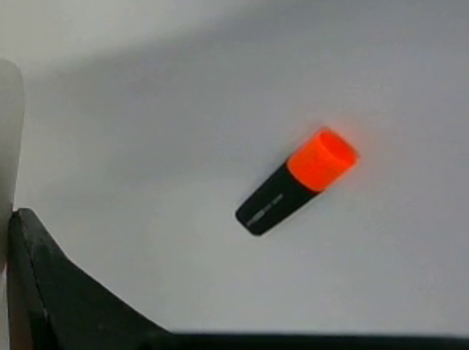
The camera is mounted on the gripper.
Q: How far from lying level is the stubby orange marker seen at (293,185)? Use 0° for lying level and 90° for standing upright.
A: 1 degree
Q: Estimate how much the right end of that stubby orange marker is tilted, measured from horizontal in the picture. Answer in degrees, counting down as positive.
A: -39
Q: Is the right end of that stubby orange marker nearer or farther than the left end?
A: Nearer
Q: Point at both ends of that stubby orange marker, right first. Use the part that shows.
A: (346,141) and (243,226)
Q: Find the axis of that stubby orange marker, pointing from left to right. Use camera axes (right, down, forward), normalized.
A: [0.47, -0.49, -0.73]
